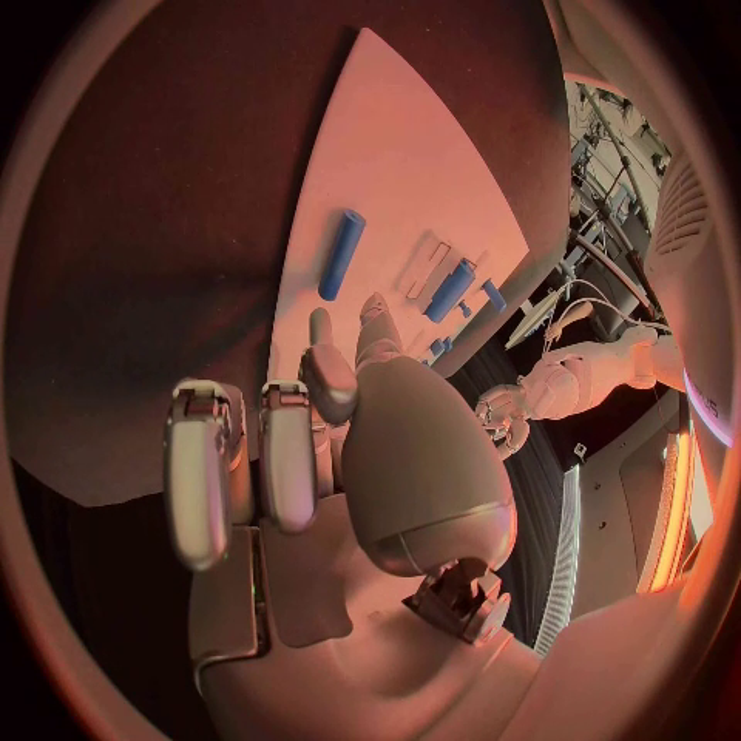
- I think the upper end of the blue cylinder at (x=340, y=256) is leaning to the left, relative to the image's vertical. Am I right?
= No
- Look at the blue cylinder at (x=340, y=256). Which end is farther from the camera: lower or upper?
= Lower
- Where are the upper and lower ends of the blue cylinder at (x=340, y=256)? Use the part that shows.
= (x=357, y=213) and (x=324, y=299)
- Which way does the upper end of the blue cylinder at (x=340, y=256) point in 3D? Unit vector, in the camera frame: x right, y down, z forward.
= x=0.47, y=-0.58, z=-0.66
